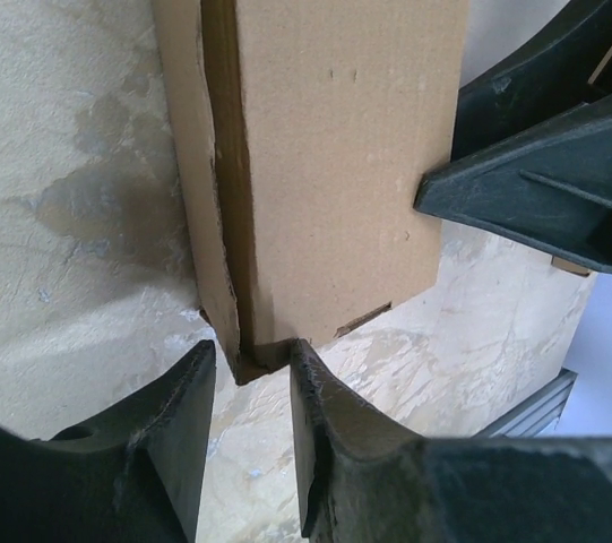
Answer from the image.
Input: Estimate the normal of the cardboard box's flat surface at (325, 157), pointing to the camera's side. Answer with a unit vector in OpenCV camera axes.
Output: [0.64, 0.34, -0.69]
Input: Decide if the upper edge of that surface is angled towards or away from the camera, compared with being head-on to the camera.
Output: Towards the camera.
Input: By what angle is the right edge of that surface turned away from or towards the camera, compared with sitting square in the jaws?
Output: 36° away from the camera.
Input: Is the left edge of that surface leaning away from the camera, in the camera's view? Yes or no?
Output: No.
